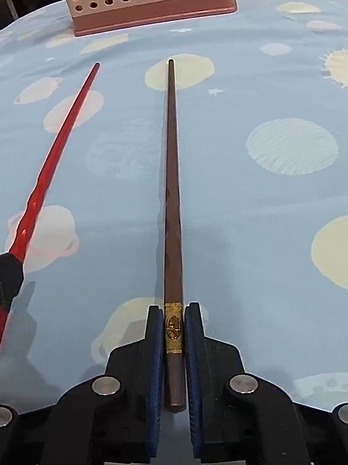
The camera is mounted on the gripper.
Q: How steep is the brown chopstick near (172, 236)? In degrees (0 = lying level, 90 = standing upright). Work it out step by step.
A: Ends: upper (170, 59); lower (175, 413)
Axis, lower to upper (right, down, forward): x=-0.01, y=-0.78, z=0.62
Up: x=-0.18, y=-0.58, z=-0.80
Result: 2°
